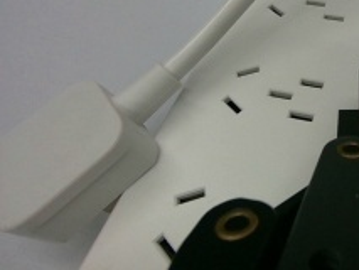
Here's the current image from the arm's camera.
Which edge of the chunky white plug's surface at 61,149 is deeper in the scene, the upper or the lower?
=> the upper edge
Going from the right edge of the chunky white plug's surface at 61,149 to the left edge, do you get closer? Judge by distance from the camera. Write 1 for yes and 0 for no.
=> 0
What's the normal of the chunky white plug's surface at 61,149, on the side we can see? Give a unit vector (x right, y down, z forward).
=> [-0.54, -0.46, -0.71]
